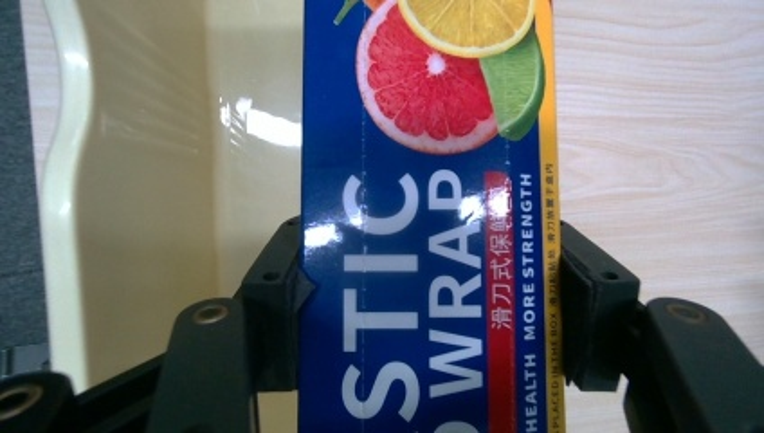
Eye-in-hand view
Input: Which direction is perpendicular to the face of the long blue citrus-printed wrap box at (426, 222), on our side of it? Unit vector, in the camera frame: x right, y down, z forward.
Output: (0.01, -0.10, -1.00)
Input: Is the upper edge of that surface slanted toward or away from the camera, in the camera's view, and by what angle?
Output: away by 5 degrees
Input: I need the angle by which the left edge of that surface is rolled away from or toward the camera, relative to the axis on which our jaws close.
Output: toward by 1 degree
